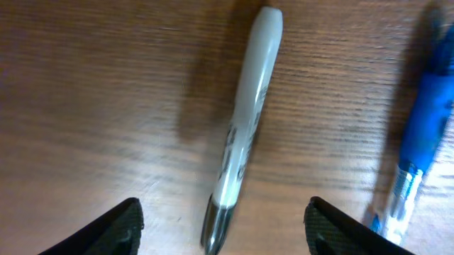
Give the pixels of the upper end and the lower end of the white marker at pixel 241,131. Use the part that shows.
273,8 and 209,254
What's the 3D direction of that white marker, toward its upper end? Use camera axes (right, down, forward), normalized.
[0.20, -0.87, -0.45]
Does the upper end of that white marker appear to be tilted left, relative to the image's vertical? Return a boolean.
false
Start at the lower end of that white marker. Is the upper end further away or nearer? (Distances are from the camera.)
nearer
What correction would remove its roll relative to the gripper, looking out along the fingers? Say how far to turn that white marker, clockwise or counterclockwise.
turn it counterclockwise by 11°
